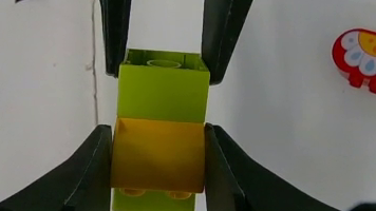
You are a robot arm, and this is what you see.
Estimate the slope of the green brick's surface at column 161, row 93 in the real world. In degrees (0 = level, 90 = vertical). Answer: 40 degrees
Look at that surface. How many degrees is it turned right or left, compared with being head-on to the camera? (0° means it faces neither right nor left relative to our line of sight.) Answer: 1 degree right
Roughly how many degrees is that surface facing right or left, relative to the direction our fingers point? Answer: 1 degree right
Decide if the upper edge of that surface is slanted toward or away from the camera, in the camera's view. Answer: toward the camera
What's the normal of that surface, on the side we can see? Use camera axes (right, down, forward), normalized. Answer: [0.08, 0.31, -0.95]
